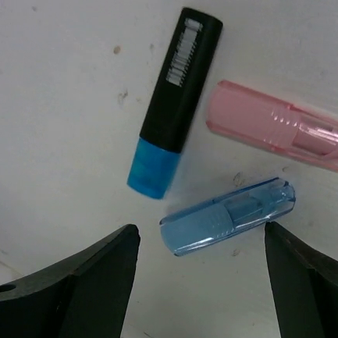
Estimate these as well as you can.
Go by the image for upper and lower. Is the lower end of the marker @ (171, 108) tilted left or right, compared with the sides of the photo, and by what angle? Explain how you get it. Ends: lower (145, 195); upper (201, 12)
Result: Left by 17 degrees
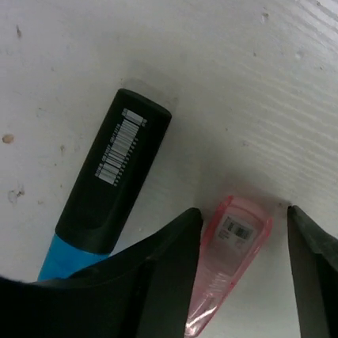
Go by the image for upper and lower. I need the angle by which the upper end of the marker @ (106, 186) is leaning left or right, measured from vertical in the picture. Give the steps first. Ends: upper (146, 97); lower (62, 285)
Result: Right by 24 degrees
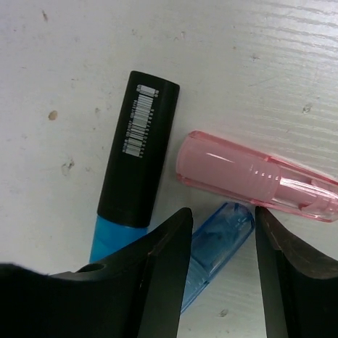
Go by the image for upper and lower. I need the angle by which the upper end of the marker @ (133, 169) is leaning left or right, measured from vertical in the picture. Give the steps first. Ends: upper (155, 77); lower (111, 264)
Result: Right by 13 degrees
